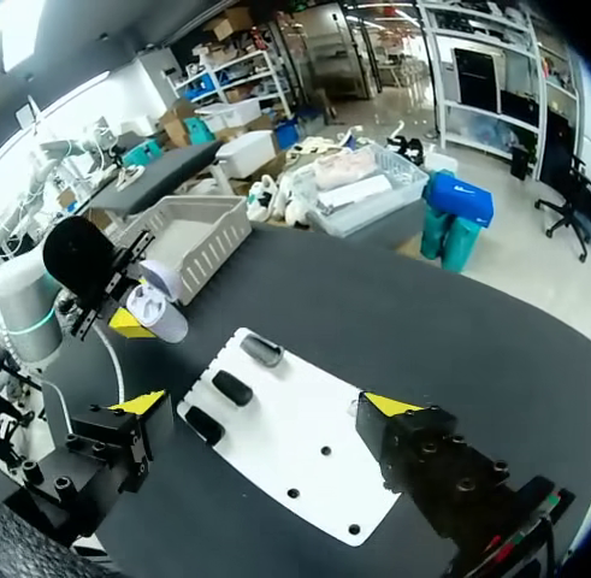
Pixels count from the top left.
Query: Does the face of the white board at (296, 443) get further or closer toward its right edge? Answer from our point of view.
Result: closer
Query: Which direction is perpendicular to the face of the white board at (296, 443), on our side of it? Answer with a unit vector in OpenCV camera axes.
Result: (-0.23, -0.62, -0.75)
